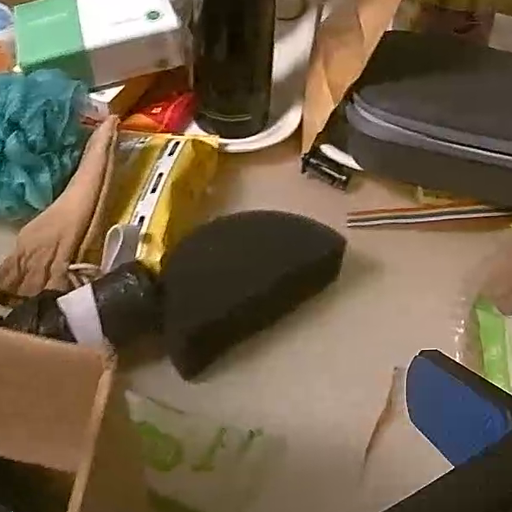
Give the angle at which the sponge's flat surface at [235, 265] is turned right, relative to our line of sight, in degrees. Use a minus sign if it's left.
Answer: 2
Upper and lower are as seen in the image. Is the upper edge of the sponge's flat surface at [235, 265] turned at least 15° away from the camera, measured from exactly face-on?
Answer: Yes
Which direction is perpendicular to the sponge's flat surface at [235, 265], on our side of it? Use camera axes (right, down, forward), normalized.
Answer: [0.05, -0.64, -0.76]
